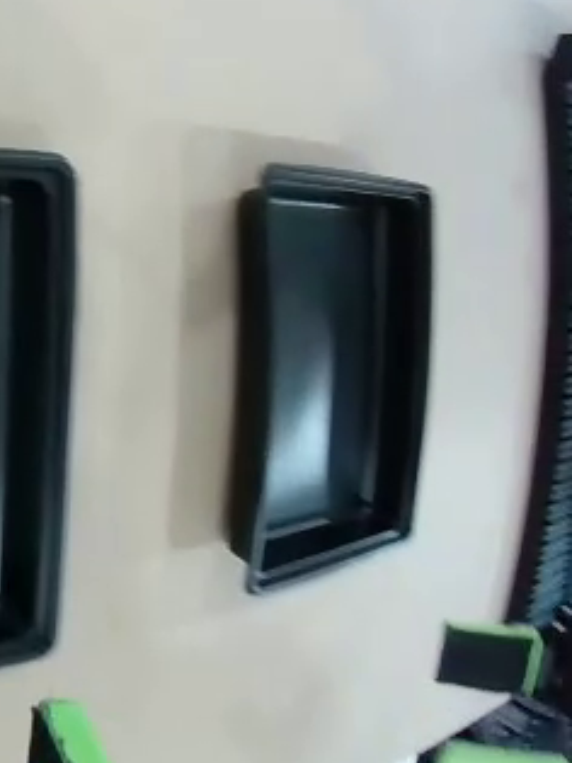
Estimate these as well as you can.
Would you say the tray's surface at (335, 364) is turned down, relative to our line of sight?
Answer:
yes
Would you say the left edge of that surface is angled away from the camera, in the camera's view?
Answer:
no
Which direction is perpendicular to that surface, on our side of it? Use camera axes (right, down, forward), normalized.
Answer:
(0.73, 0.17, -0.66)
